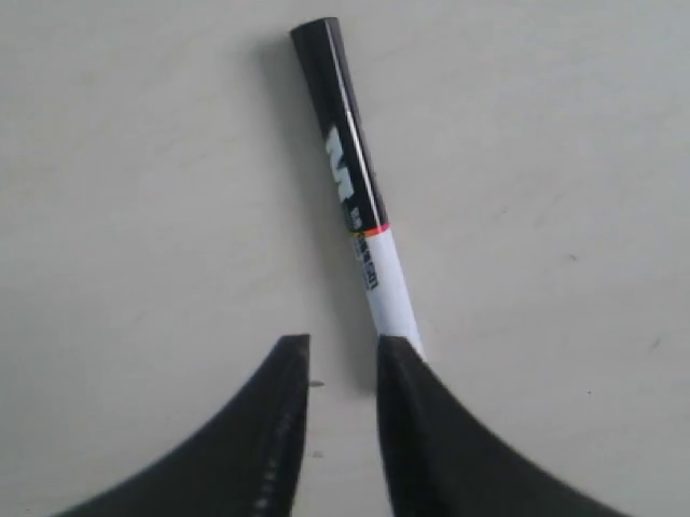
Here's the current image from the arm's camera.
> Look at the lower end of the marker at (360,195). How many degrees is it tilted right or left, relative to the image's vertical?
15° right
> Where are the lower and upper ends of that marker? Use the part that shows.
(405,361) and (313,20)
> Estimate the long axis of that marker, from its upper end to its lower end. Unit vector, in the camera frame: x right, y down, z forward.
[0.27, 0.94, 0.22]
